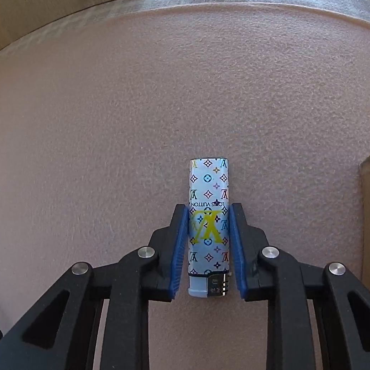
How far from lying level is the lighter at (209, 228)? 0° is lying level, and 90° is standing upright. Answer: 0°
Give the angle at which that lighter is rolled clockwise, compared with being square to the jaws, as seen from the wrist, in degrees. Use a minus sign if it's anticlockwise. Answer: 0
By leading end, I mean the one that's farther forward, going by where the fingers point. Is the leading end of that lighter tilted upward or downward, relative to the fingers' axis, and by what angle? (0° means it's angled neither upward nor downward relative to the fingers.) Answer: up by 57°
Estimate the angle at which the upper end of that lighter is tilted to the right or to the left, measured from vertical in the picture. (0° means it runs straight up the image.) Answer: 0°
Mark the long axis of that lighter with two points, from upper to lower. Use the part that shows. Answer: (208, 157) and (209, 297)
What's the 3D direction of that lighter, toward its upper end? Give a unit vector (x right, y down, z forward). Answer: x=0.02, y=-0.98, z=0.17
